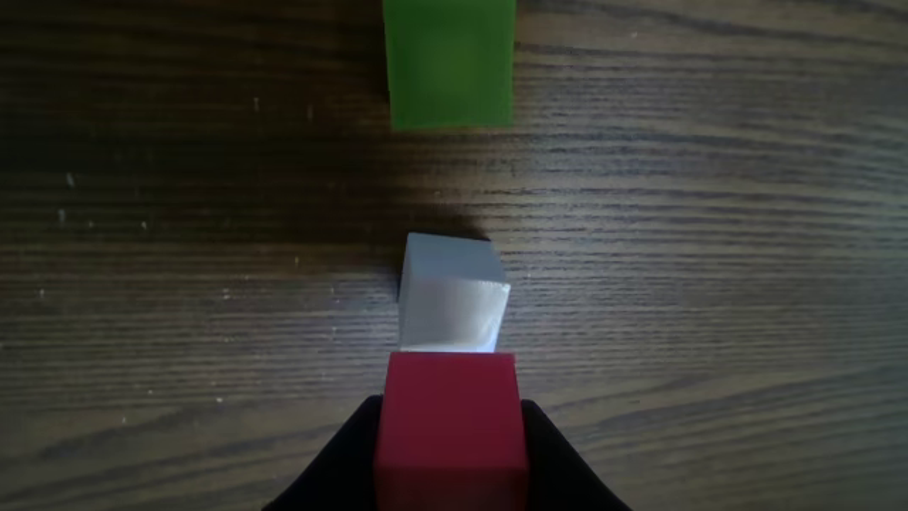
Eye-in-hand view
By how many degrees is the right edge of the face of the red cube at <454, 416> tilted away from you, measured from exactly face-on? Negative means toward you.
5

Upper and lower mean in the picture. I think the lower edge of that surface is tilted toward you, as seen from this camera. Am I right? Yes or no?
Yes

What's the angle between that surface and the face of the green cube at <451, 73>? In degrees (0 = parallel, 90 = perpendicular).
83°

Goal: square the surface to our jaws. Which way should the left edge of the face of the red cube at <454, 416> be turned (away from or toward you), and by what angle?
Turn it 5° away from me

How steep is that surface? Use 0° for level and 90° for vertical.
81°

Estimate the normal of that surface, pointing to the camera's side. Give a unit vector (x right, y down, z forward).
(0.07, -0.83, -0.56)

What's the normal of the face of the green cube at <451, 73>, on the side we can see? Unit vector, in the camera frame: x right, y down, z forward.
(0.13, 0.45, -0.88)

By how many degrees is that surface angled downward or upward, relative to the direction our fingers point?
1° down

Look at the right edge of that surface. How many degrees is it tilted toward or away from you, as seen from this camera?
7° away

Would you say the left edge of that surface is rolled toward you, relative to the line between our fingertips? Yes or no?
Yes

